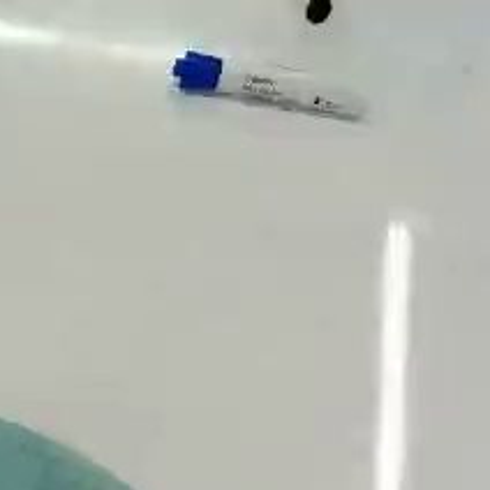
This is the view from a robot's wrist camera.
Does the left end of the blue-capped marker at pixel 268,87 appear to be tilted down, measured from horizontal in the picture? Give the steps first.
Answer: Ends: left 172,69; right 368,107
Result: no
